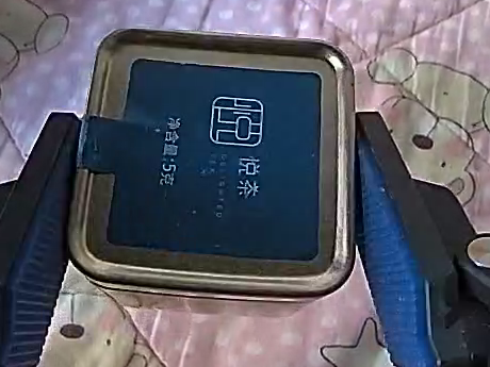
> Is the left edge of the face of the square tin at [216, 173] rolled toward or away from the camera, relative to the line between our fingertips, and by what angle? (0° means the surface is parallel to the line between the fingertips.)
0 degrees
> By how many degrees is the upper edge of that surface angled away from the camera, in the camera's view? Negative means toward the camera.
16
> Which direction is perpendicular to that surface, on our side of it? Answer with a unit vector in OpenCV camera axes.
x=0.04, y=-0.26, z=-0.96
